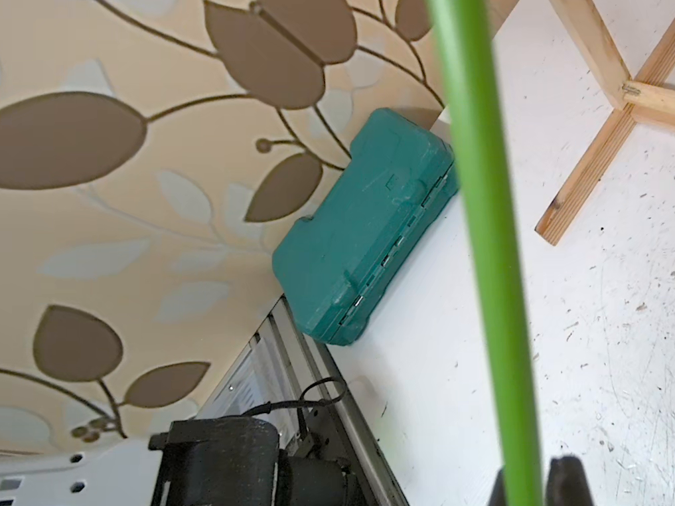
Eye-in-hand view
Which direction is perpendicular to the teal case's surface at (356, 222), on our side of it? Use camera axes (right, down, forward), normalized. [-0.78, -0.40, -0.48]
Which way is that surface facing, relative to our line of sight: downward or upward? up
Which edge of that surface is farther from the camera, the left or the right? left
